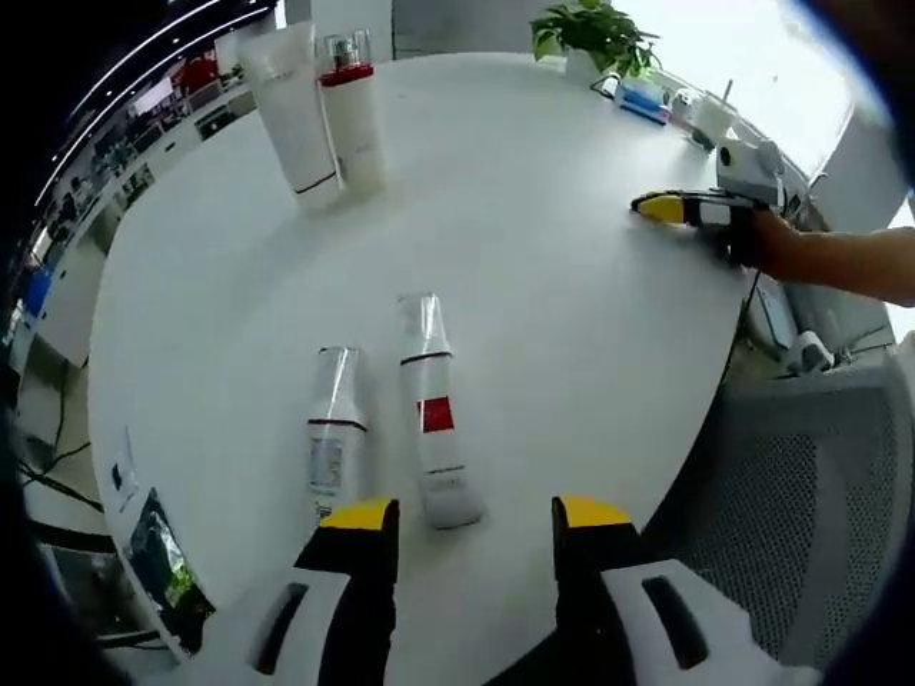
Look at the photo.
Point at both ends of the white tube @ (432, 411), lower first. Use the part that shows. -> (451, 527) and (419, 294)
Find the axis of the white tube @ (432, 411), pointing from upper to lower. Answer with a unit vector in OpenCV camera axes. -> (0.15, 0.86, -0.49)
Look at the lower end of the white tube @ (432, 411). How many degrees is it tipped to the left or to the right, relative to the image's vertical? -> 8 deg right
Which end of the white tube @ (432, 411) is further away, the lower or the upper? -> upper
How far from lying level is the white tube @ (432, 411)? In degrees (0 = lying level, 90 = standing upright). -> 3 deg
